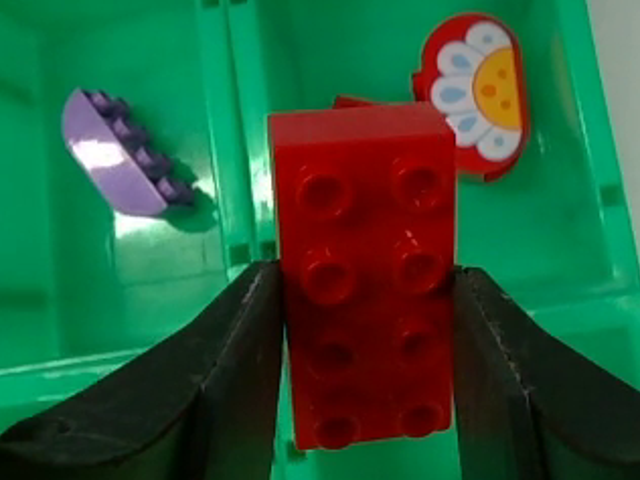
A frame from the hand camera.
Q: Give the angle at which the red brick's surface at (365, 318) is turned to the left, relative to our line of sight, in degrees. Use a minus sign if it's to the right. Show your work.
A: Normal (right, down, forward): [0.00, 0.42, -0.91]
Result: -3
